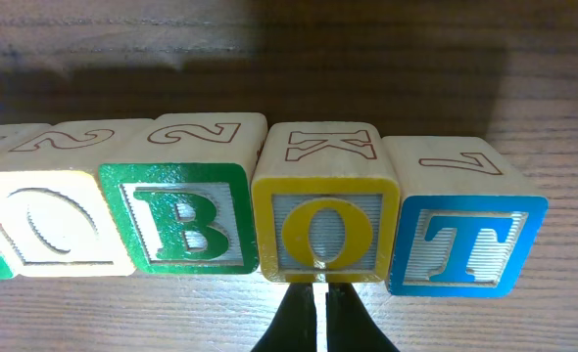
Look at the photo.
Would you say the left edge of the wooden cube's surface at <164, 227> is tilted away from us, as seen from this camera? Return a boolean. true
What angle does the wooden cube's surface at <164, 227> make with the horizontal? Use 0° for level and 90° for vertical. 2°
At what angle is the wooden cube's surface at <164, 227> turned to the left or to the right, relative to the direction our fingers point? 1° left
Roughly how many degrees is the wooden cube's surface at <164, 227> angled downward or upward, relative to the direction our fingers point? 3° down
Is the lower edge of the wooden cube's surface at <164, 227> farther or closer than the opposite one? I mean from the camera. farther
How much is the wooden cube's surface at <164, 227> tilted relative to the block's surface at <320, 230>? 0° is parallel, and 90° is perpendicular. 1°
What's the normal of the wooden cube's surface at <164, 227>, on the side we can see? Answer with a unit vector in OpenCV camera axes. [-0.08, 0.47, -0.88]
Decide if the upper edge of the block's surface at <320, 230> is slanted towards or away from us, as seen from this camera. towards
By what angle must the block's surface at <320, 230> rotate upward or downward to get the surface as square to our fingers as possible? turn it 3° up
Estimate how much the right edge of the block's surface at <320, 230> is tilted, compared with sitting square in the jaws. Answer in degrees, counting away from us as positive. 0
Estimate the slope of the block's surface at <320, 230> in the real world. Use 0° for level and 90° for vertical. 2°
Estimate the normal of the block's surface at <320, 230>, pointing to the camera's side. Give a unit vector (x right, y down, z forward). [-0.06, 0.46, -0.89]
